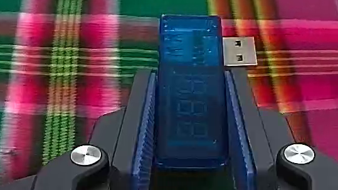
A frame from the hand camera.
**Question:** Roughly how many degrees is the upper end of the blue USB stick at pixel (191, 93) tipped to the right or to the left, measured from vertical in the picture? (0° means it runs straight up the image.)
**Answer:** 1° left.

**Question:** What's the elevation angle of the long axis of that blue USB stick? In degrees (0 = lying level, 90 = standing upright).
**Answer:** 5°.

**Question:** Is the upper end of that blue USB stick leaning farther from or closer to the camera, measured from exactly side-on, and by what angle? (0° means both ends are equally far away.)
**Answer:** 18° farther.

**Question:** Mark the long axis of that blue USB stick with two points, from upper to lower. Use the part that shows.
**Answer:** (189, 15) and (192, 170)

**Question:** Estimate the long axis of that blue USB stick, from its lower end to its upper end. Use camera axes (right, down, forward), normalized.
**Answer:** [0.00, -0.95, 0.30]

